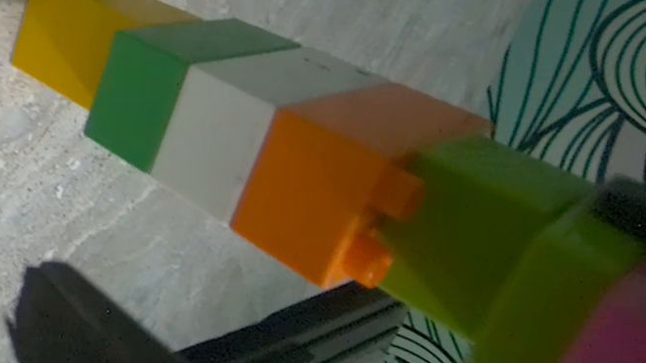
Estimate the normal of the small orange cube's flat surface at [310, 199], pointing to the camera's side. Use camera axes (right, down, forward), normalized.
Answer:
[-0.34, 0.18, -0.92]
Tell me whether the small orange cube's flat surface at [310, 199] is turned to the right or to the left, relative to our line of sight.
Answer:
left
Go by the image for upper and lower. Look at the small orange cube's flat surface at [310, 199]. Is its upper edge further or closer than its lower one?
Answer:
closer
